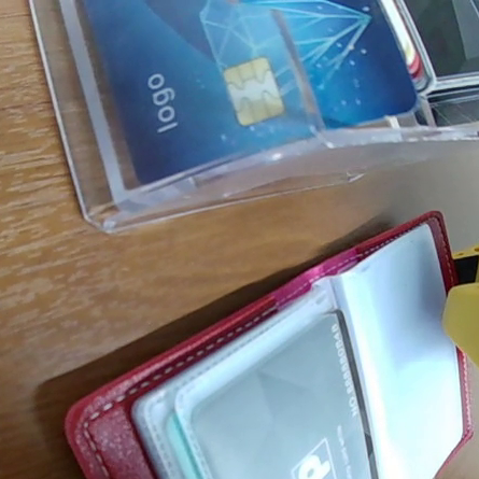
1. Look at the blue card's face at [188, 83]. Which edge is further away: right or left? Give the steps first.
Normal (right, down, forward): x=-0.43, y=0.09, z=-0.90
Result: Left.
